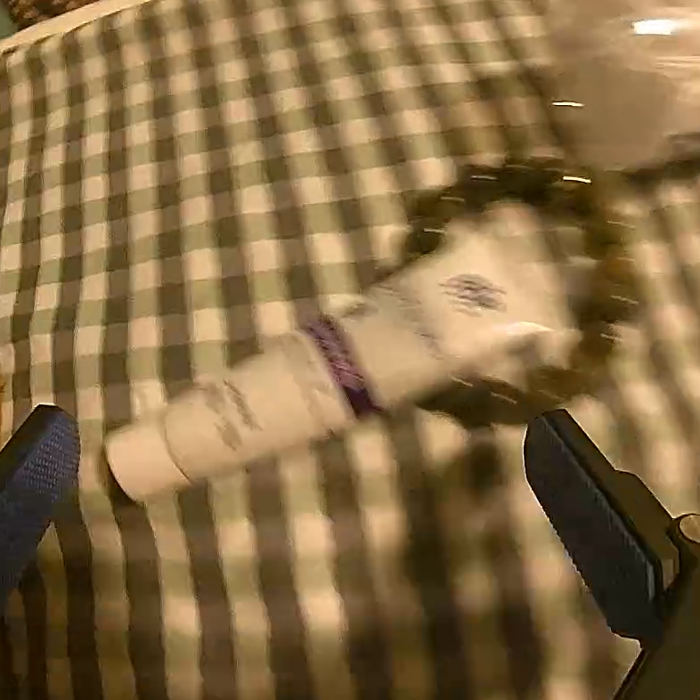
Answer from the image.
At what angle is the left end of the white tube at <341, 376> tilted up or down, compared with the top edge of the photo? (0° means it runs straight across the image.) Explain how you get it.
Ends: left <112, 475>; right <561, 260>
Result: 26 degrees down
